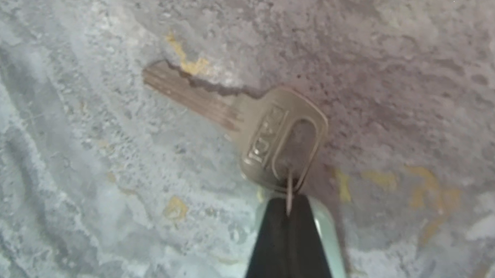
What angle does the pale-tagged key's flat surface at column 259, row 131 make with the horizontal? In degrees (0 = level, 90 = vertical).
0 degrees.
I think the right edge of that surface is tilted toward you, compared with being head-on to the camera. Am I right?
Yes.
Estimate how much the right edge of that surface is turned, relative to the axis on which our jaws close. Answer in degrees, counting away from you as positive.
-8
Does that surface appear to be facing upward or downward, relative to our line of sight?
Down.
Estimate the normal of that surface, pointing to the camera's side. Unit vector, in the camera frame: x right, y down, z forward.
[-0.21, 0.51, -0.83]
